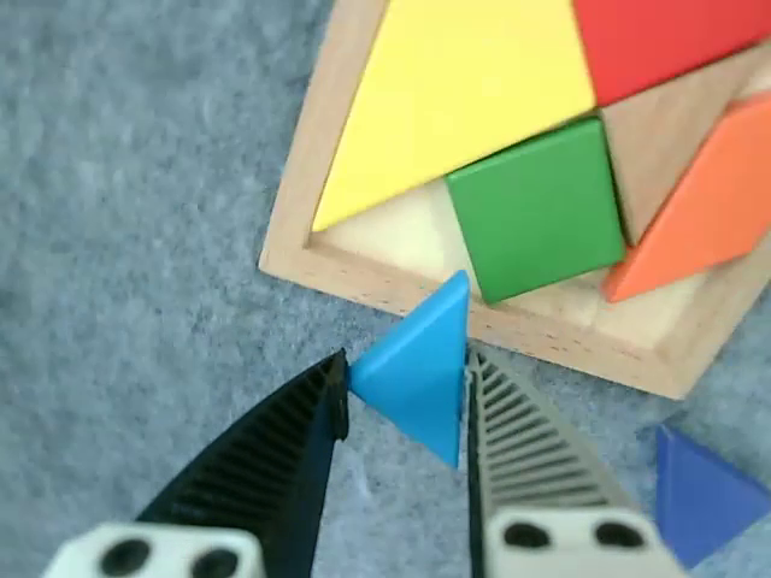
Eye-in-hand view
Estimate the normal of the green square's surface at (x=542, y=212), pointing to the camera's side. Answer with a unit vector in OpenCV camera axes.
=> x=-0.04, y=0.43, z=-0.90
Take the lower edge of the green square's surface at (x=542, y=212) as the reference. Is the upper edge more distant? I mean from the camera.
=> no
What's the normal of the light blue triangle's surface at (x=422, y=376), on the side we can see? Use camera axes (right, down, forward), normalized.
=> x=-0.02, y=0.48, z=-0.88
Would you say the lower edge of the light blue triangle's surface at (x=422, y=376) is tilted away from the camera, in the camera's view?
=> yes
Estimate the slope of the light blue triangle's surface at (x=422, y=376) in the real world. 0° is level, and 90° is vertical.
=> 4 degrees
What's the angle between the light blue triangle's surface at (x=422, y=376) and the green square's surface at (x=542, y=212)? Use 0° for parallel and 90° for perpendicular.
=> 3 degrees
